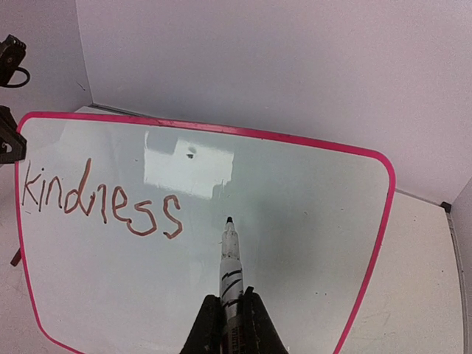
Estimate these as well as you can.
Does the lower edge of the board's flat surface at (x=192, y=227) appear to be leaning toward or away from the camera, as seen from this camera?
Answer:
away
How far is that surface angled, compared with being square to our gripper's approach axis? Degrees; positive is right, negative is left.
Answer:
-4
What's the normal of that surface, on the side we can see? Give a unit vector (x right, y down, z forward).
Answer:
(-0.05, 0.12, -0.99)
